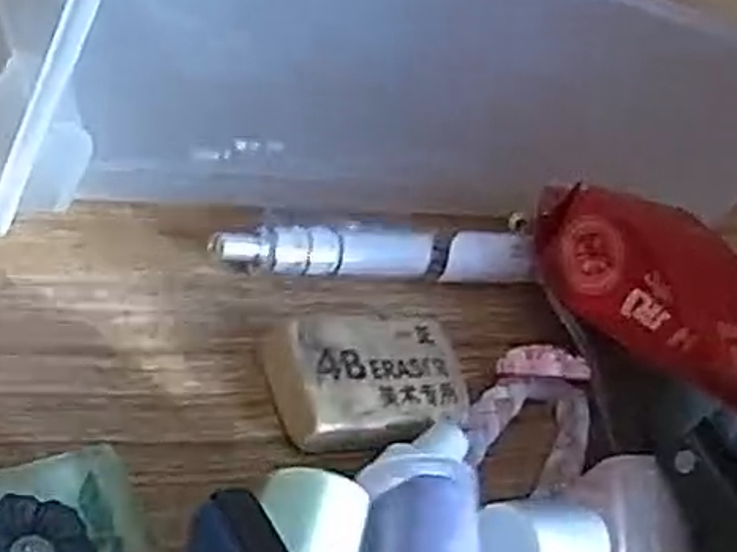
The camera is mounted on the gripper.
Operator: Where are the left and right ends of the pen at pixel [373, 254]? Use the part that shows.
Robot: [210, 248] and [534, 262]
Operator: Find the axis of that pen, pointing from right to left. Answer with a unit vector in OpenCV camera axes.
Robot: (-0.78, -0.02, -0.62)
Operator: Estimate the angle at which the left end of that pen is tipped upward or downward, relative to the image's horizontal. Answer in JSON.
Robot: {"direction": "up", "degrees": 2}
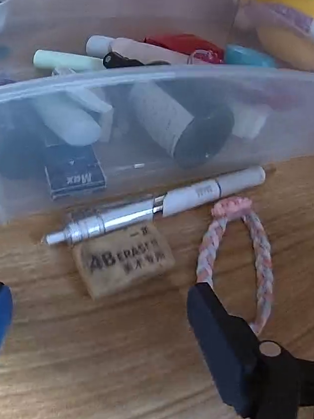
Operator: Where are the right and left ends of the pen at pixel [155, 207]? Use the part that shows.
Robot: [265, 173] and [44, 240]
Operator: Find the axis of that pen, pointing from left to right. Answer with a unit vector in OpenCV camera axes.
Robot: (0.86, -0.26, 0.43)
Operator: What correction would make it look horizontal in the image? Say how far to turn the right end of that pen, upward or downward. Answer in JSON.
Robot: {"turn": "down", "degrees": 17}
